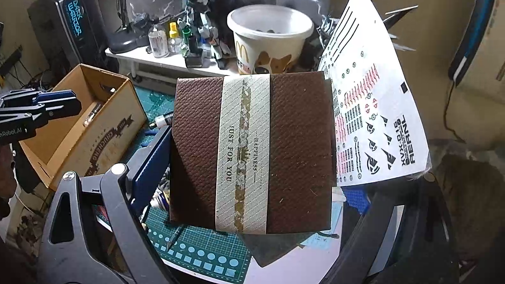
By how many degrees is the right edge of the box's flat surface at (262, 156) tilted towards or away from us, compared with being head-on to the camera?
4 degrees towards us.

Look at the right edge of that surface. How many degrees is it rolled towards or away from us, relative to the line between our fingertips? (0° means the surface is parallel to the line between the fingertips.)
8 degrees towards us.

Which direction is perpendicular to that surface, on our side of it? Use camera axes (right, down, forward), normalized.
[-0.11, -0.10, -0.99]

